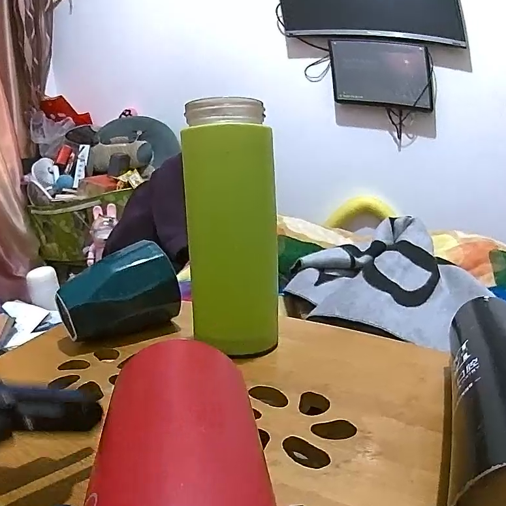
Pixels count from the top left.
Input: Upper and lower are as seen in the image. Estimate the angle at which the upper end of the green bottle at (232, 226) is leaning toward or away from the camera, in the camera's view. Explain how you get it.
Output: Ends: upper (223, 97); lower (236, 358)
Axis, lower to upper (right, down, forward): x=-0.01, y=-0.98, z=-0.18
Result: Toward by 8°.
